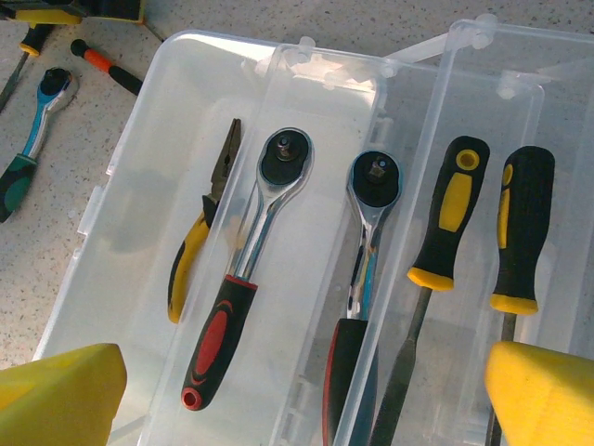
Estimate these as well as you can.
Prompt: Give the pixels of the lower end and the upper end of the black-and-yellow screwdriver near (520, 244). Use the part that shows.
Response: (508, 341) and (532, 146)

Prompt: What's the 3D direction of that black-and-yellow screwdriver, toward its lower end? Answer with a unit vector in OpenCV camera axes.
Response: (-0.20, 0.97, -0.13)

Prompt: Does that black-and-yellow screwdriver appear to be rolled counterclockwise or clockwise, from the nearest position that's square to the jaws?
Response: clockwise

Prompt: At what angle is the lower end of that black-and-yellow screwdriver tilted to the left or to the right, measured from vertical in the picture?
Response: 7 deg to the left

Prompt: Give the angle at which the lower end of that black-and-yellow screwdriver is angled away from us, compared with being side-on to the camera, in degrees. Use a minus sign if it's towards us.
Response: -10

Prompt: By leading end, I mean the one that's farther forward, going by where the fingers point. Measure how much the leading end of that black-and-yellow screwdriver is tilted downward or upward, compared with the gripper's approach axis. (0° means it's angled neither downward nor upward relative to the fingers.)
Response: 56 deg upward

